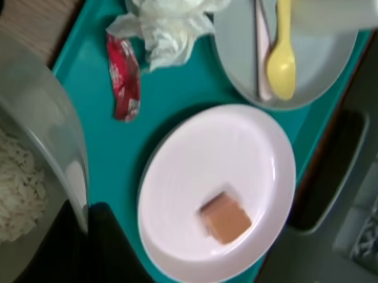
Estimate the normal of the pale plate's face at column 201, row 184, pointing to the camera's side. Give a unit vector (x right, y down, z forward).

x=0.54, y=0.26, z=-0.80

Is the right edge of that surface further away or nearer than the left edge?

further away

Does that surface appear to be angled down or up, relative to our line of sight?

down

